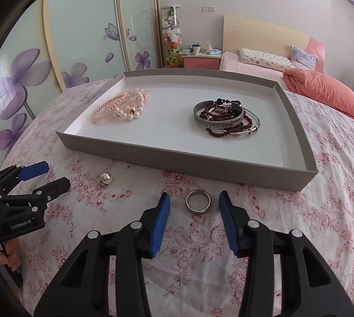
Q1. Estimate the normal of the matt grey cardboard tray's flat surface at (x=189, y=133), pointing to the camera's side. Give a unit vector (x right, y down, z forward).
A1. (-0.12, -0.61, -0.78)

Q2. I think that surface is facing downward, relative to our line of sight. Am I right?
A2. no

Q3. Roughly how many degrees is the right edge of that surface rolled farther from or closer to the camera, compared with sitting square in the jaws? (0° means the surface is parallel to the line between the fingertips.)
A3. 2° closer to the camera

